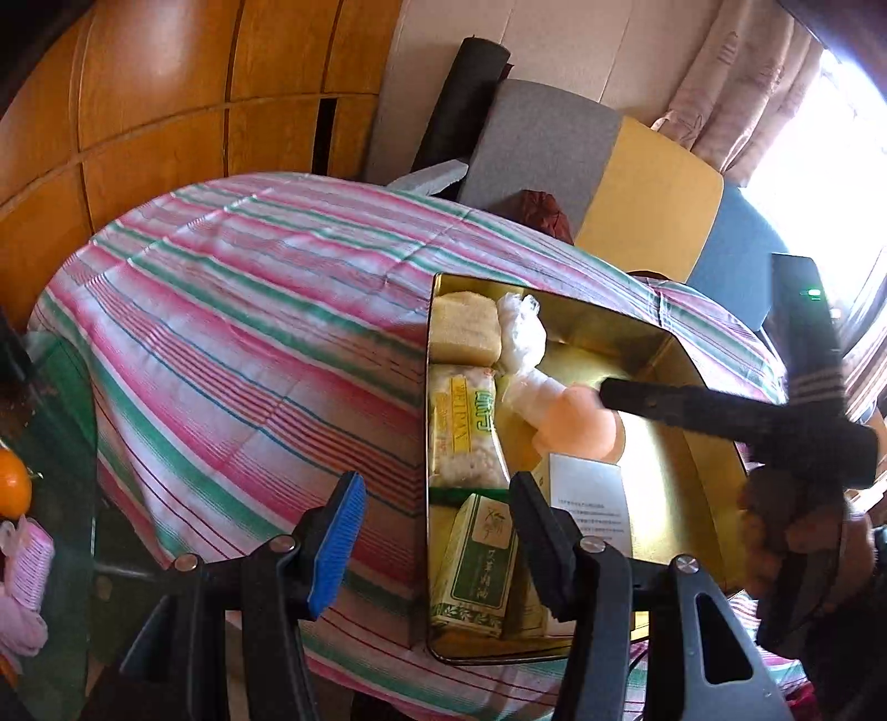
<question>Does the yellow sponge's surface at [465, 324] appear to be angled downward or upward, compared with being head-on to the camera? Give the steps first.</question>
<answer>Normal (right, down, forward): [0.10, -0.66, -0.75]
Result: up</answer>
